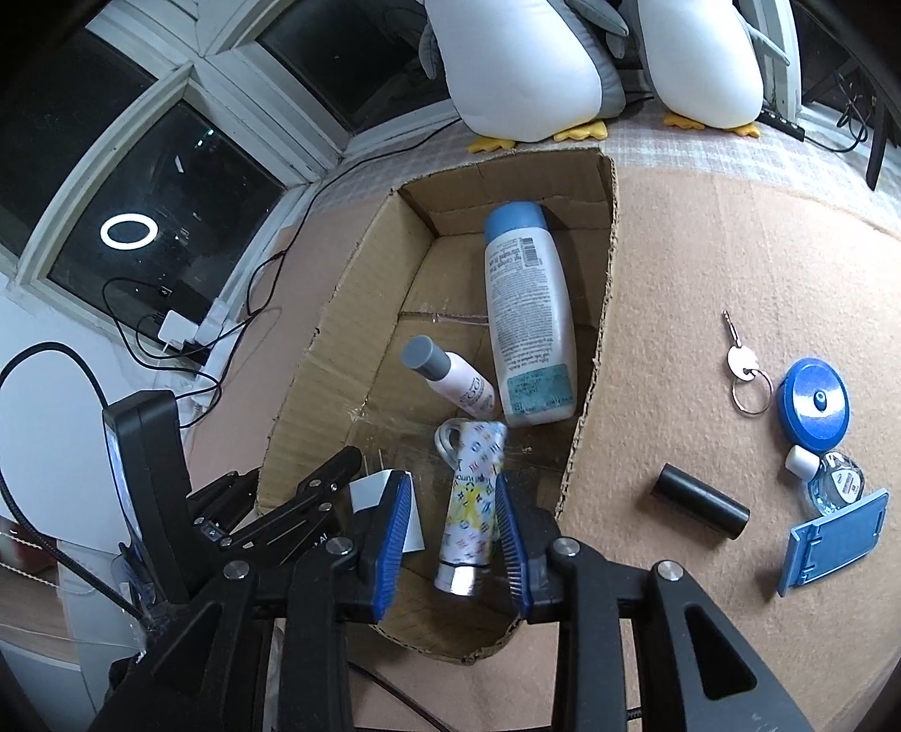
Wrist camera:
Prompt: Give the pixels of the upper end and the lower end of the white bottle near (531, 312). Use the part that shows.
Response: (514, 202) and (541, 424)

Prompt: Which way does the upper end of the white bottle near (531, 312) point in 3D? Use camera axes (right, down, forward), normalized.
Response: [0.00, -0.94, 0.35]

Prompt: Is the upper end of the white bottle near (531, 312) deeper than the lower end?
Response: yes

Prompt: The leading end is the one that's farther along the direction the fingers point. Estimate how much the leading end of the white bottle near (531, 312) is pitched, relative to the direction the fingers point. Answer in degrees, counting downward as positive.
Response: -59

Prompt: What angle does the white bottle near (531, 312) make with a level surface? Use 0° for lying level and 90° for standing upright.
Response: 6 degrees

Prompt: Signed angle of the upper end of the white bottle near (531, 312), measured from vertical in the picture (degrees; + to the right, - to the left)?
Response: -7

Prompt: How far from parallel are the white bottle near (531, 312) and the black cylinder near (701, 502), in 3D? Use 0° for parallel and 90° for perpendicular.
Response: 56 degrees

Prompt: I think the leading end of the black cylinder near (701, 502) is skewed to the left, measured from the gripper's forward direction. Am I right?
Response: yes

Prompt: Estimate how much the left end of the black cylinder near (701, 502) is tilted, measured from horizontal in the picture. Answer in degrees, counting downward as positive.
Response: -29

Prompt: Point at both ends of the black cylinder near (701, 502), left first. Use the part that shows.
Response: (657, 478) and (744, 526)

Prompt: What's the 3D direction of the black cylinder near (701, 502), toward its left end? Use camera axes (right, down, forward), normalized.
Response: [-0.73, -0.37, 0.57]

